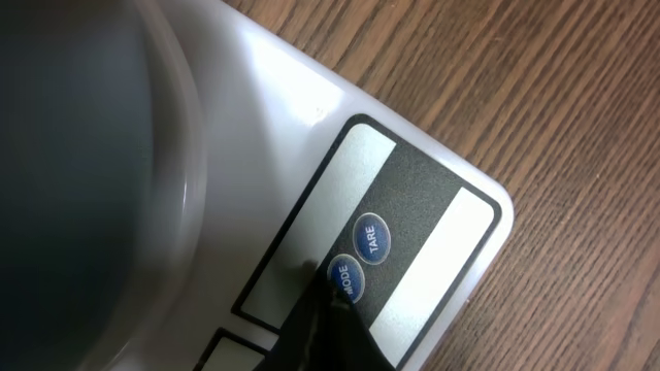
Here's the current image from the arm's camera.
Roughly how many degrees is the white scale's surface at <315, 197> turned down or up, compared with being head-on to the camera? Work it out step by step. Normal (right, down, forward): (0.09, 0.11, -0.99)
Result: 8° down
